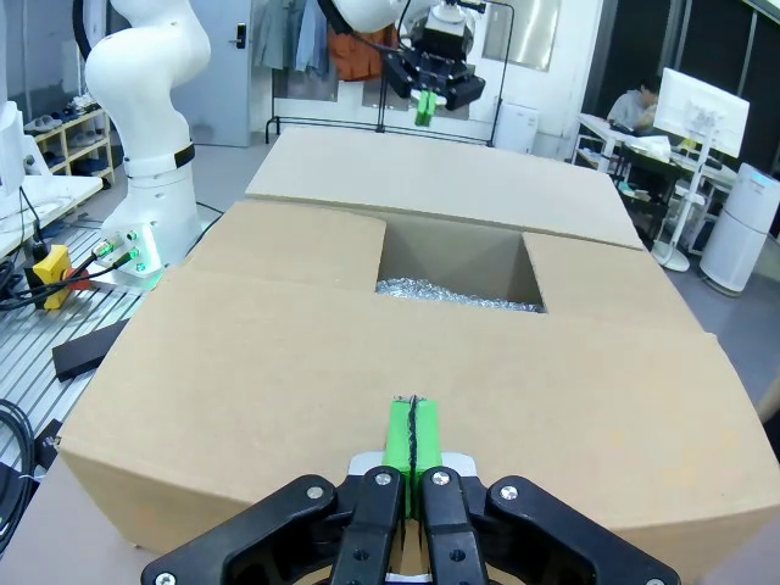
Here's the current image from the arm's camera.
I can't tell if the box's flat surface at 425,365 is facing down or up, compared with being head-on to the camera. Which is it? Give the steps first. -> Normal (right, down, forward): [0.10, -0.83, -0.54]
Result: Up.
